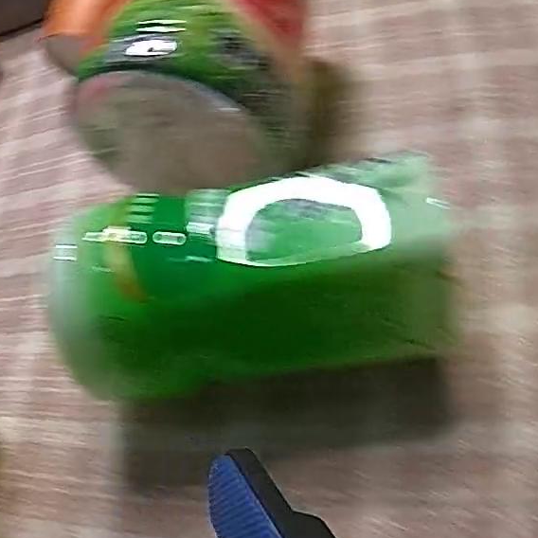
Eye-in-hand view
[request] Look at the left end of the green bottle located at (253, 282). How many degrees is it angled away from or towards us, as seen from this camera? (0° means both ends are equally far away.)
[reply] away by 7 deg
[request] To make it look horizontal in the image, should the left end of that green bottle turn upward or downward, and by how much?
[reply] turn it up by 10 deg
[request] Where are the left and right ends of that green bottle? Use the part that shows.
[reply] (49, 318) and (454, 245)
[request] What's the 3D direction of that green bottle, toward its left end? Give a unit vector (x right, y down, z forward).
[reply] x=-0.98, y=0.18, z=0.07
